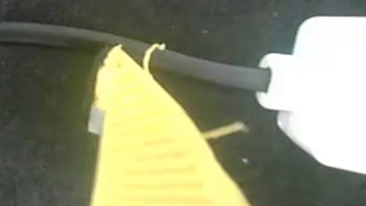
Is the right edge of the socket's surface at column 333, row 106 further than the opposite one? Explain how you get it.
Normal (right, down, forward): x=-0.47, y=0.15, z=-0.87
Result: no

